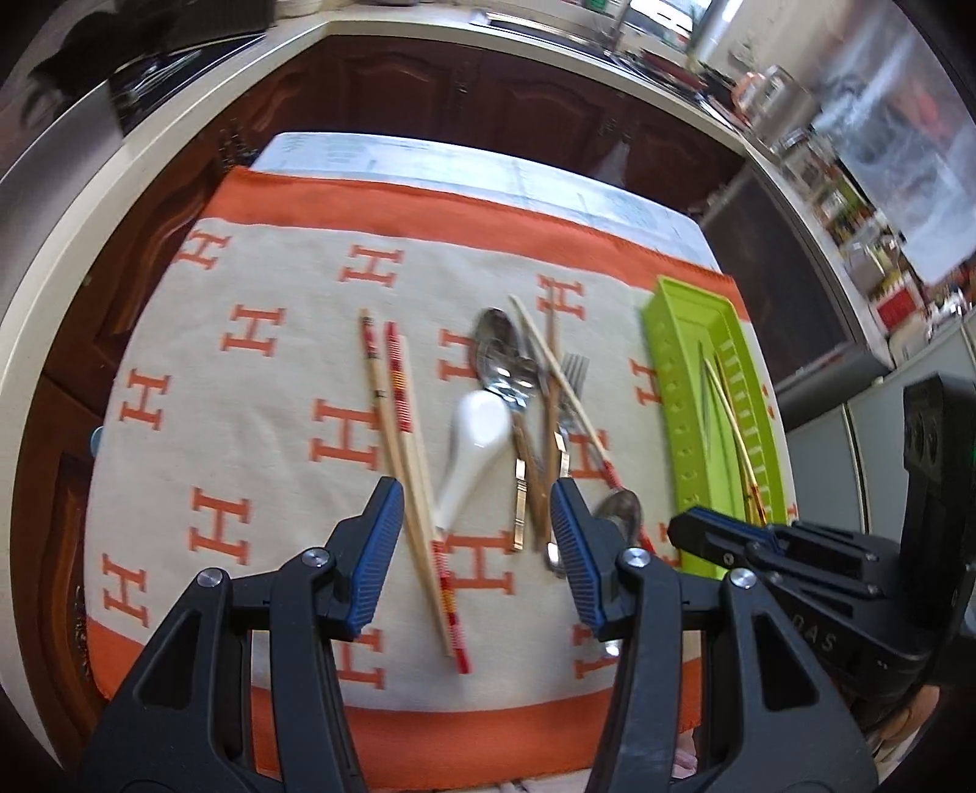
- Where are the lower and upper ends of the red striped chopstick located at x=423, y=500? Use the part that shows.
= x=468, y=673 and x=389, y=322
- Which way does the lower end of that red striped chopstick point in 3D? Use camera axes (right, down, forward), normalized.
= x=0.25, y=0.90, z=-0.36
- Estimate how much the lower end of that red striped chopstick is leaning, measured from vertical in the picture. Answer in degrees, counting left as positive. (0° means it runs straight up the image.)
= -13
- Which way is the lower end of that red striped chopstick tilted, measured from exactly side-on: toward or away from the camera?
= toward
